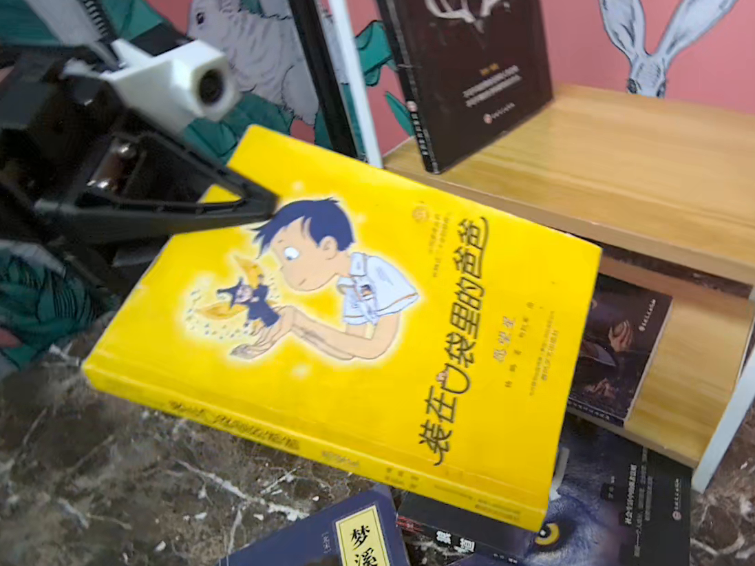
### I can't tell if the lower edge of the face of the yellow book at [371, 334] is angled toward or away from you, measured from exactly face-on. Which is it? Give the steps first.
Normal (right, down, forward): [-0.09, -0.44, -0.90]
Result: toward

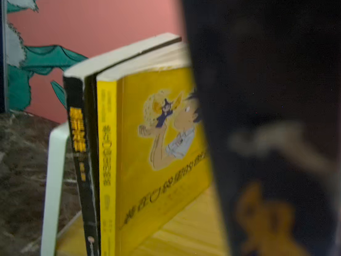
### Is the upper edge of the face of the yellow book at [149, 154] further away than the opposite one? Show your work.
Normal (right, down, forward): [0.66, 0.44, -0.60]
Result: no

